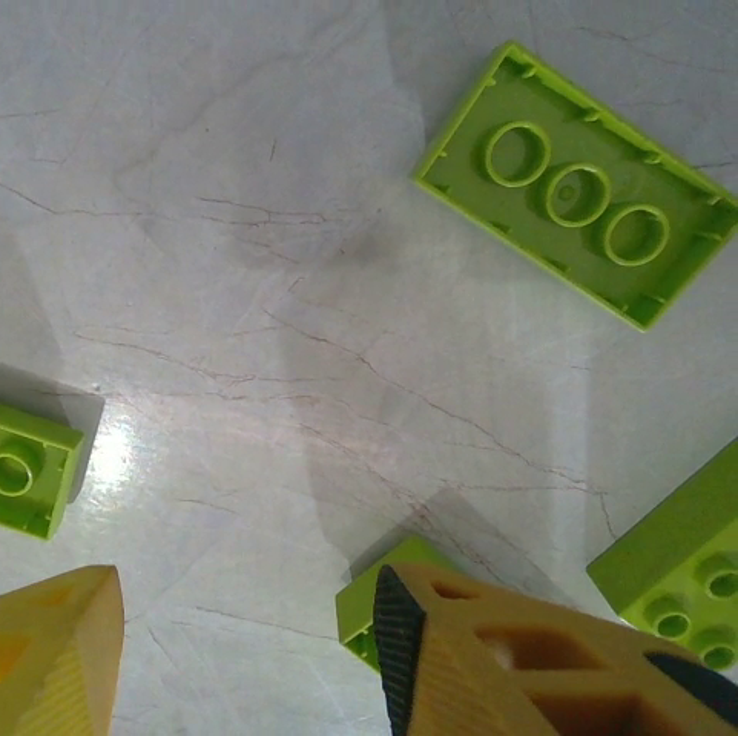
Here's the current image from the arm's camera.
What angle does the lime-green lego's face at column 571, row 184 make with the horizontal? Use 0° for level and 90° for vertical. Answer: 1 degree.
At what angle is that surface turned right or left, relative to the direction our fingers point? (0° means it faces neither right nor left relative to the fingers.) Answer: Left by 6 degrees.
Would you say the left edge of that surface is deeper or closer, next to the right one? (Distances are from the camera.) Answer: Closer.
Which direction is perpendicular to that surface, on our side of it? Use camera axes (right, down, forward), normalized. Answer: [0.10, 0.33, -0.94]
